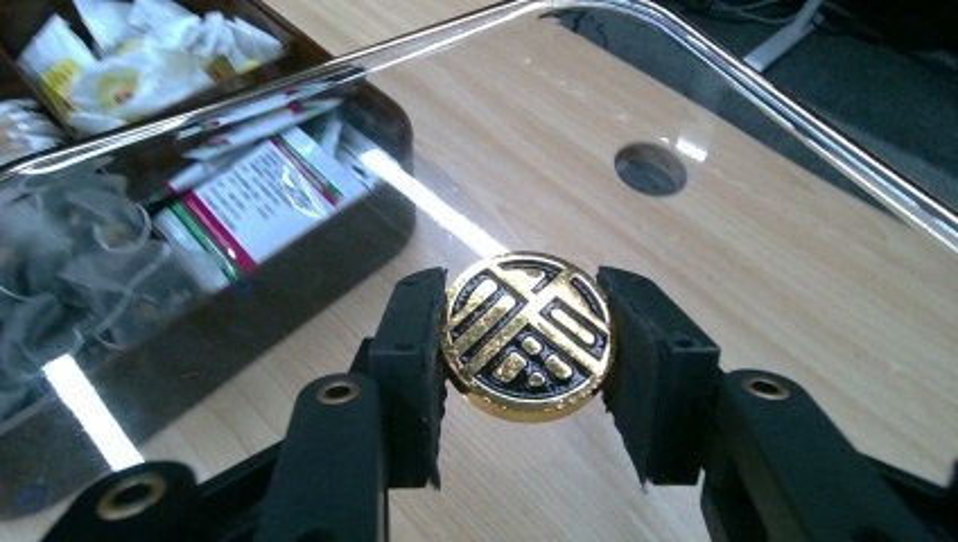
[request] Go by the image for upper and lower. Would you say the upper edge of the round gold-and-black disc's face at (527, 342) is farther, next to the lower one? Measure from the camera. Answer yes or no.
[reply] Yes
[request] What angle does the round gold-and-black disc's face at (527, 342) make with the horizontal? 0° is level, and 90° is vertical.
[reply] 8°
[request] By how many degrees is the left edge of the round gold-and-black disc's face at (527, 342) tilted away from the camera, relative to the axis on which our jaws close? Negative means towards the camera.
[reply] 4
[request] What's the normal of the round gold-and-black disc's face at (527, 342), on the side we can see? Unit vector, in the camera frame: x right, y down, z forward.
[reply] (-0.06, -0.54, -0.84)
